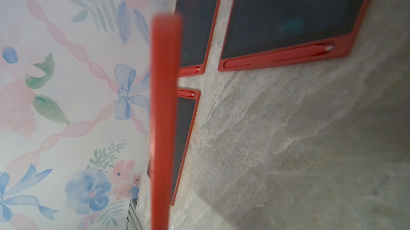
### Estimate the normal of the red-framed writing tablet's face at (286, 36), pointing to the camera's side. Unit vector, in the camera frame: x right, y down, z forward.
(-0.74, -0.13, -0.66)

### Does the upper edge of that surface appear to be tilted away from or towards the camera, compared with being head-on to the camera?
away from the camera

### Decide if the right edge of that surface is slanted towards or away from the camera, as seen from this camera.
towards the camera

